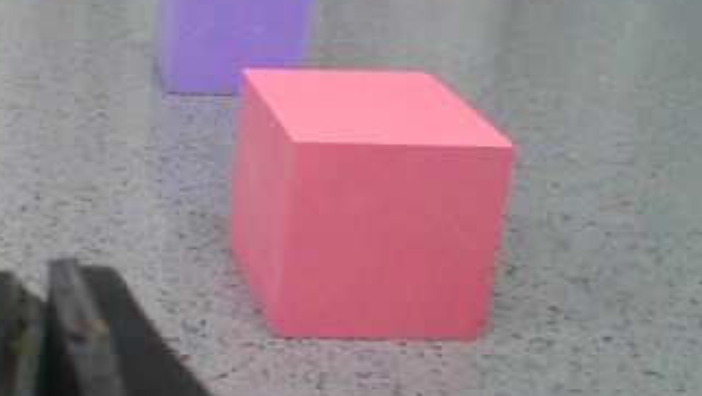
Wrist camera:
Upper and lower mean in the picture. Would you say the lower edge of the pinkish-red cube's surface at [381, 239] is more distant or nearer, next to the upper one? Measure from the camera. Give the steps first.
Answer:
Normal (right, down, forward): [0.26, 0.44, -0.86]
Result: more distant
